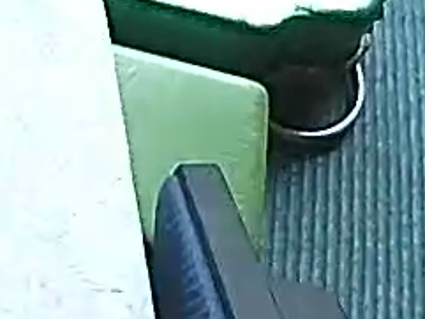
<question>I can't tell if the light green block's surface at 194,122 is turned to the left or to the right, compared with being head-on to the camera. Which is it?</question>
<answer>right</answer>
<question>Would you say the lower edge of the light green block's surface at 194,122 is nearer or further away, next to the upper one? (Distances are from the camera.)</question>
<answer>nearer</answer>
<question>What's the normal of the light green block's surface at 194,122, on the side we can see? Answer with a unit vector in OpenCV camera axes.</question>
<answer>(0.38, -0.43, -0.82)</answer>
